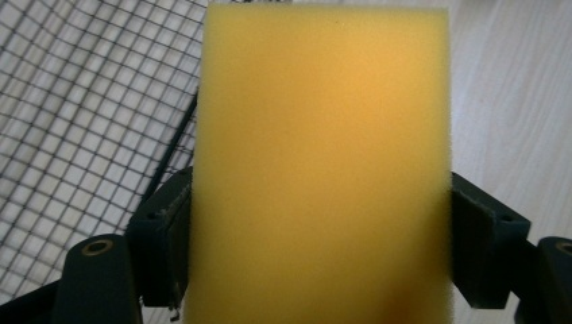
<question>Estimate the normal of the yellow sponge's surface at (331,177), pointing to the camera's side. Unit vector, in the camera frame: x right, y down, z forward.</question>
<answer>(0.02, -0.04, -1.00)</answer>
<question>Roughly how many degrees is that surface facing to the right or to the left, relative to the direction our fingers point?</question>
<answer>Right by 1 degree</answer>
